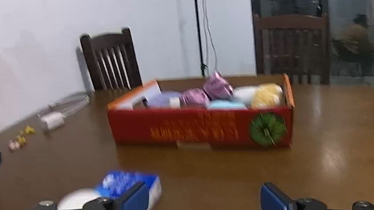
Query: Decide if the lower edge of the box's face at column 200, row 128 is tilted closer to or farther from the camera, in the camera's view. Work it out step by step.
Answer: Normal (right, down, forward): [-0.31, 0.36, -0.88]
Result: Farther from the camera
